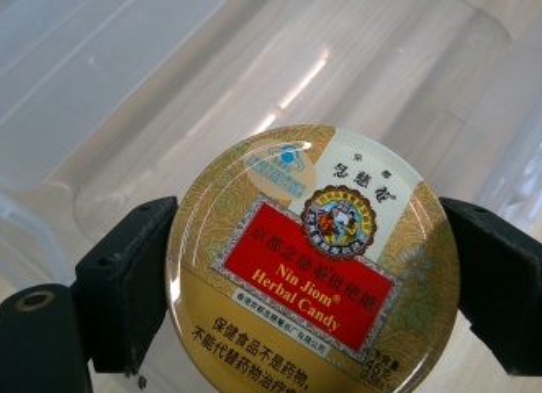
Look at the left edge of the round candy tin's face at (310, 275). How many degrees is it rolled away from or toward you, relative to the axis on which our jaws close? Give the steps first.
Normal (right, down, forward): (0.00, -0.15, -0.99)
Line between the fingertips: (1.00, 0.00, -0.01)
Result: 1° toward me
